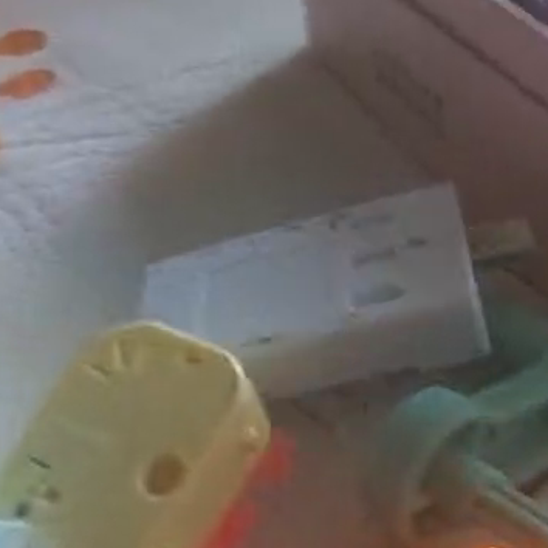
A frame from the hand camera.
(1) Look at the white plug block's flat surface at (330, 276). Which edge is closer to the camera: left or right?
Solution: Right
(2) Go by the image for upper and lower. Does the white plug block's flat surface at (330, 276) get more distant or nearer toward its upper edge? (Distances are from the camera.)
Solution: More distant
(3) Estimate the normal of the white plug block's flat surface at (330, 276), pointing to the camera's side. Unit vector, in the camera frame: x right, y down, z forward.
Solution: (-0.25, -0.78, -0.57)
